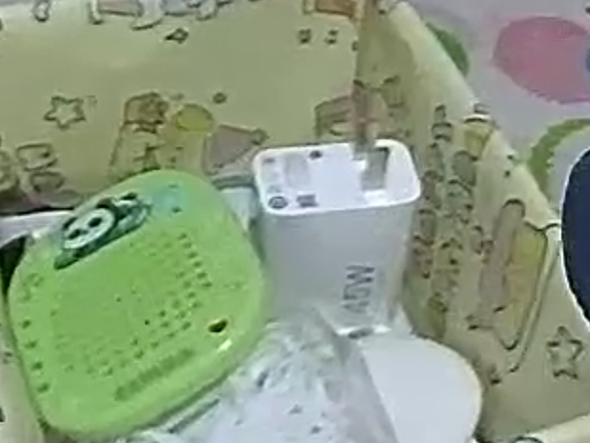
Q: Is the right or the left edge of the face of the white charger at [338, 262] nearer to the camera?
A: Left
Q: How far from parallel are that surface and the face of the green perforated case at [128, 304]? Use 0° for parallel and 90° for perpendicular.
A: 86°
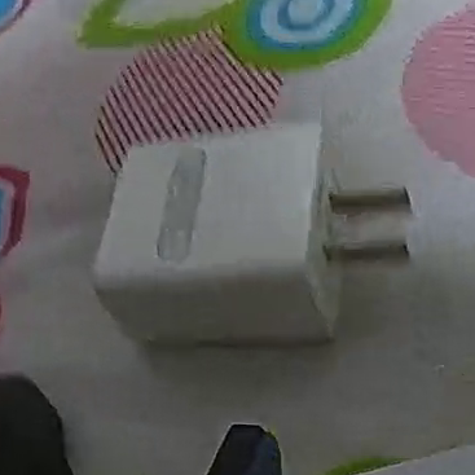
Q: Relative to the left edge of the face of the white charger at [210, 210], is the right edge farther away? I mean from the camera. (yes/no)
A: No
